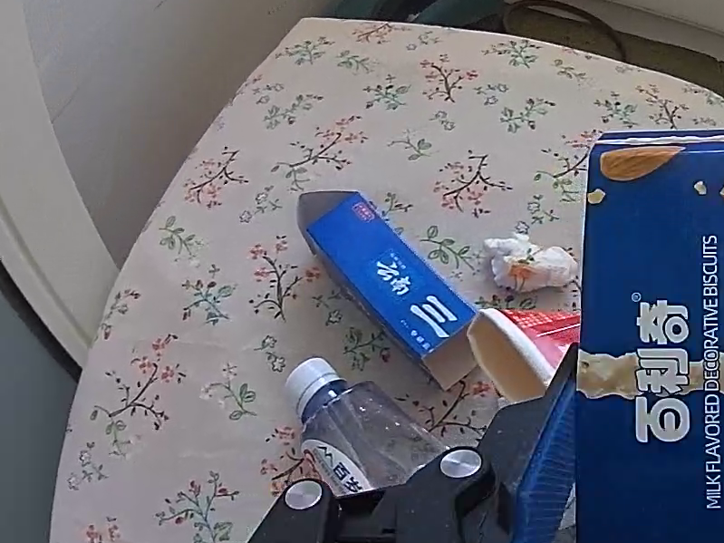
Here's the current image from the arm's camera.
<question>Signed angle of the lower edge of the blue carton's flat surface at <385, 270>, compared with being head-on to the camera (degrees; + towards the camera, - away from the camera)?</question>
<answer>33</answer>
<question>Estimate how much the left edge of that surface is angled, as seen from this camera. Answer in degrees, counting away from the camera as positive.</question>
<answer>5</answer>
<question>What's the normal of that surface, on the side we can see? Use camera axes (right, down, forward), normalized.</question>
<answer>(-0.11, -0.54, -0.84)</answer>
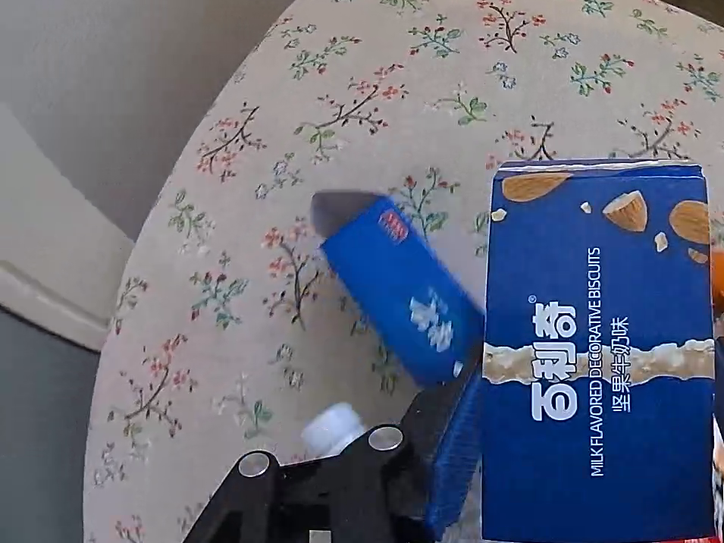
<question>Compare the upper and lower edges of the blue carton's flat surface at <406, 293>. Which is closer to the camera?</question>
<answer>Lower</answer>
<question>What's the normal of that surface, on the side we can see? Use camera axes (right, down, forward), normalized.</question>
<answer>(-0.21, -0.28, -0.94)</answer>
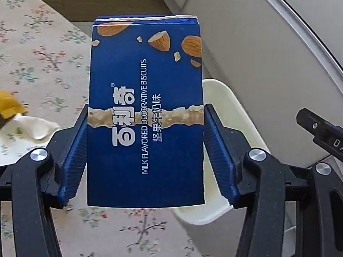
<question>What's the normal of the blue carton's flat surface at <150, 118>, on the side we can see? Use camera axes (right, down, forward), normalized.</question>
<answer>(0.10, 0.02, -1.00)</answer>
